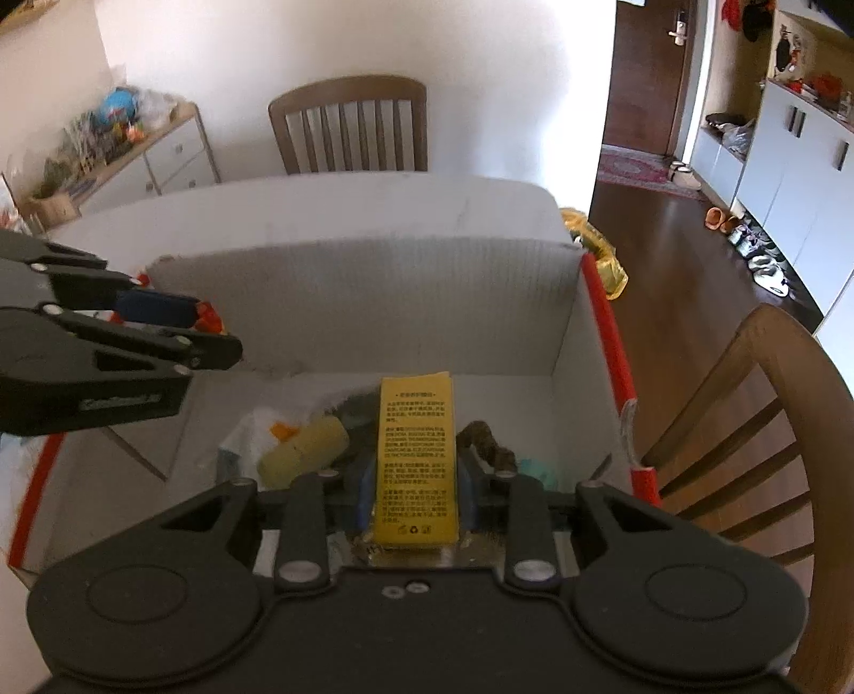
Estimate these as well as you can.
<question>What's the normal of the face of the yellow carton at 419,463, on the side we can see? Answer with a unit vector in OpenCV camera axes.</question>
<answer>(-0.05, -0.61, -0.79)</answer>
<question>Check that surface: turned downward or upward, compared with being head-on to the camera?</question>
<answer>up</answer>
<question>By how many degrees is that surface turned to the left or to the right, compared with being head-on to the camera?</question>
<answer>left by 4°</answer>
